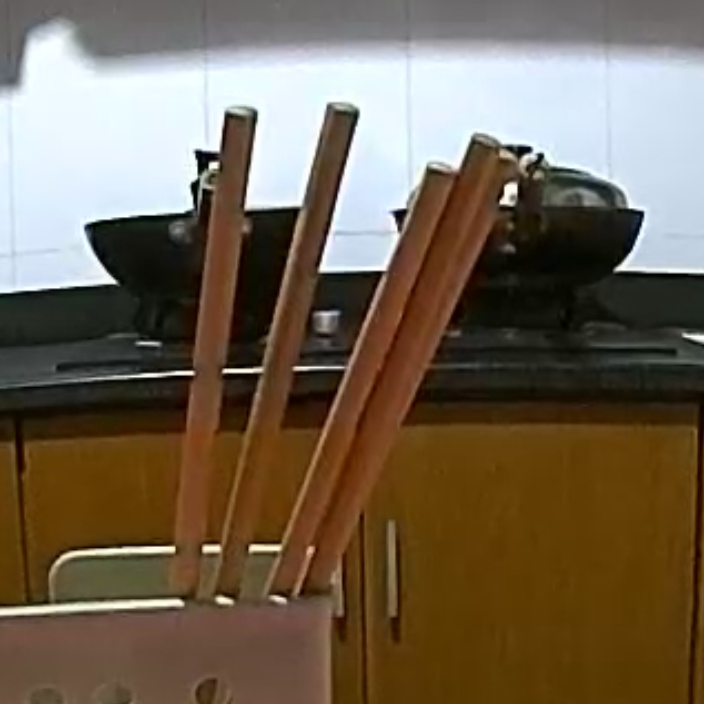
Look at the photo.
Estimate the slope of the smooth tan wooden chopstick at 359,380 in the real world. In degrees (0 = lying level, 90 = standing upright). 63 degrees
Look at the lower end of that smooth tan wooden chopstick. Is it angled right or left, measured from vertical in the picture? left
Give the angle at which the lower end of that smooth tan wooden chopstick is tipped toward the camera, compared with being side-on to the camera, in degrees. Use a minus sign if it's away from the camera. -23
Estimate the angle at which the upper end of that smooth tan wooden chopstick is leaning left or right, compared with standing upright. right by 20 degrees
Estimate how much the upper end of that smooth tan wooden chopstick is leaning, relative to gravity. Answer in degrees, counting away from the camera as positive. -20
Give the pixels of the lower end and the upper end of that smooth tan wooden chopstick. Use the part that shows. 278,595 and 443,168
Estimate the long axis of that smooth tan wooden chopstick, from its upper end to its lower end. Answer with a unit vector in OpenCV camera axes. (-0.32, 0.87, 0.37)
